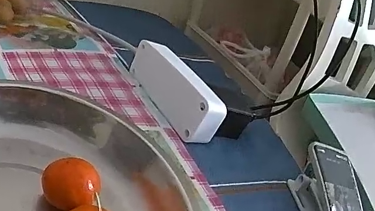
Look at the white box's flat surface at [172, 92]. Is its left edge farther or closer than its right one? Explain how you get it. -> Normal (right, down, forward): [-0.67, -0.10, -0.74]
Result: Farther
